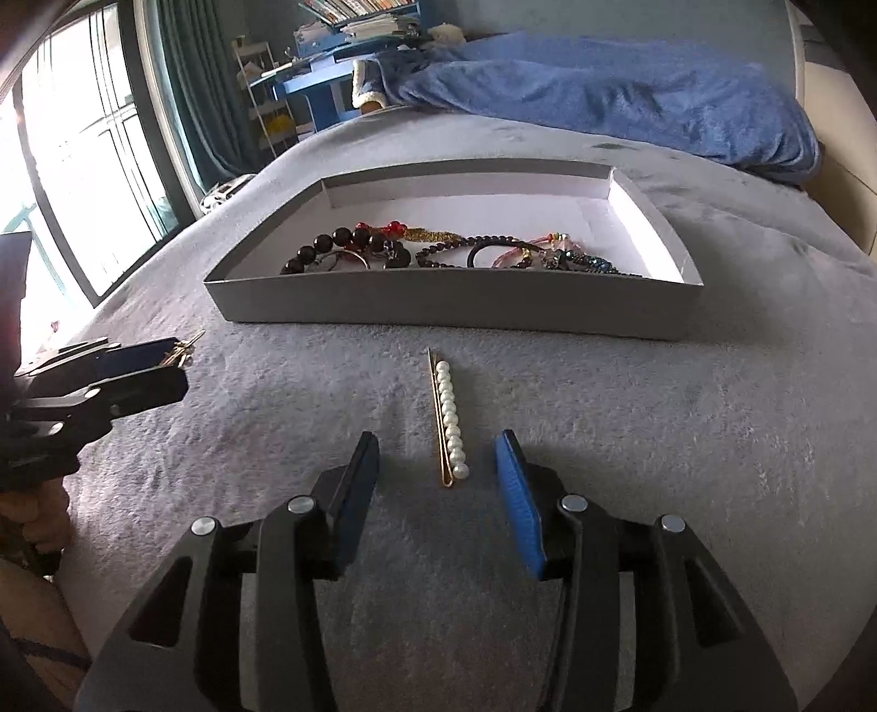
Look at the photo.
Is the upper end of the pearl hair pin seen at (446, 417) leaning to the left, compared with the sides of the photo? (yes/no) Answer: yes
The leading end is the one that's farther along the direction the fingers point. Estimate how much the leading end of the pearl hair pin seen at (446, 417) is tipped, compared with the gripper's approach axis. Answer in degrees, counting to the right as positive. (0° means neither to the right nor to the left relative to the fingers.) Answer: -7
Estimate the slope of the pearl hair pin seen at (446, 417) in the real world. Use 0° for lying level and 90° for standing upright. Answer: 1 degree
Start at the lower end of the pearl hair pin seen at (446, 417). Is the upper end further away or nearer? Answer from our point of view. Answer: further away
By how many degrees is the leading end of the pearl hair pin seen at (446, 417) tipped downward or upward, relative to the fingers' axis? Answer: 31 degrees up
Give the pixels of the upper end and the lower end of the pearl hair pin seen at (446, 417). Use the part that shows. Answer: (436, 348) and (457, 486)
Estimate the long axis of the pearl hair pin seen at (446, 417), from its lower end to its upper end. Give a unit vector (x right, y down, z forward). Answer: x=-0.11, y=-0.71, z=0.70
